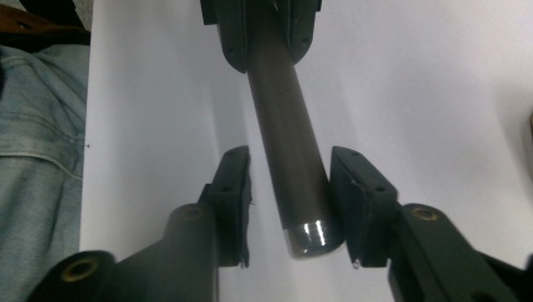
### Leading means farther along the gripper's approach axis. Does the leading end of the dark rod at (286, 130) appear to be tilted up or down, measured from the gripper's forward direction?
Up

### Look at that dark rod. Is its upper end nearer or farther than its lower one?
Farther

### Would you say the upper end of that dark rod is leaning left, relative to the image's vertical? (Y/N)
Y

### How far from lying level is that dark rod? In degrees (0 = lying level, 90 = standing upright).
6°

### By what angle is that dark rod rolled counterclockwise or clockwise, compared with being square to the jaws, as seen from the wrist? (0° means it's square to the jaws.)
Counterclockwise by 15°

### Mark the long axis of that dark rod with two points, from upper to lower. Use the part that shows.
(252, 0) and (319, 254)

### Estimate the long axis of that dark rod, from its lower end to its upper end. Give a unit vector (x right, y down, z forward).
(-0.22, -0.93, 0.30)

